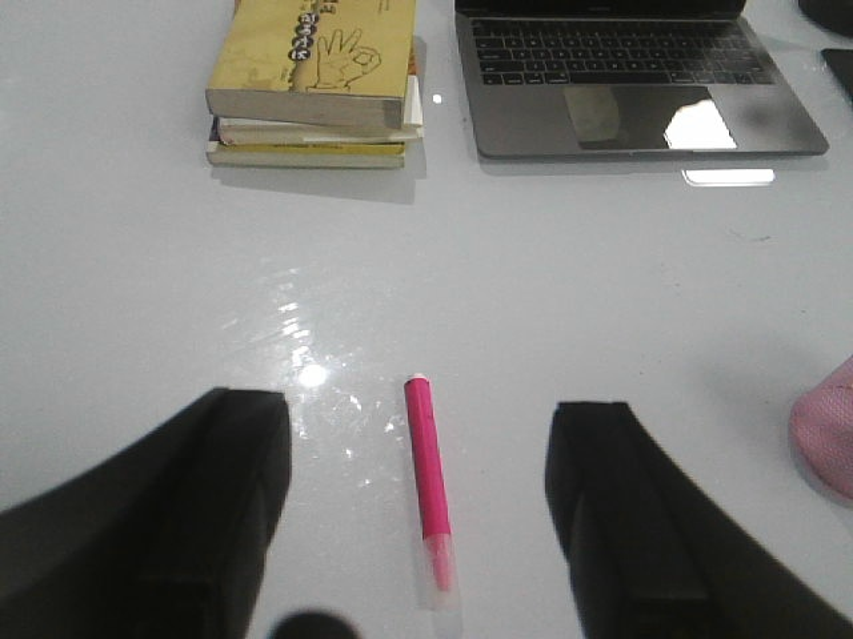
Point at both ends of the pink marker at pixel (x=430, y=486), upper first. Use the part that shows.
(x=415, y=375) and (x=447, y=608)
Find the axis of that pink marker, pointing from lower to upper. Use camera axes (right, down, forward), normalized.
[-0.13, -0.84, 0.52]
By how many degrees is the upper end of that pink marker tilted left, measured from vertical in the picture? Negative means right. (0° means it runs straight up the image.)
8
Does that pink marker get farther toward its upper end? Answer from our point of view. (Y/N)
Y
